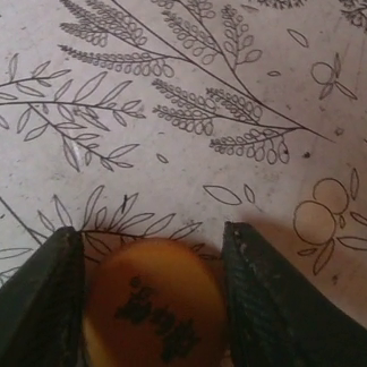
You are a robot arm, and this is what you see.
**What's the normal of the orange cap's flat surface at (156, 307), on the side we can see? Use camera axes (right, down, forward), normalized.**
[0.11, -0.15, -0.98]

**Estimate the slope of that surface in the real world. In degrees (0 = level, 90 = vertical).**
5 degrees

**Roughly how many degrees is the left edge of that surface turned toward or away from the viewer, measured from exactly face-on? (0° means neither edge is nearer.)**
3 degrees toward

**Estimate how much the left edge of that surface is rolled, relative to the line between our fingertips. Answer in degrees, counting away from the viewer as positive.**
-3

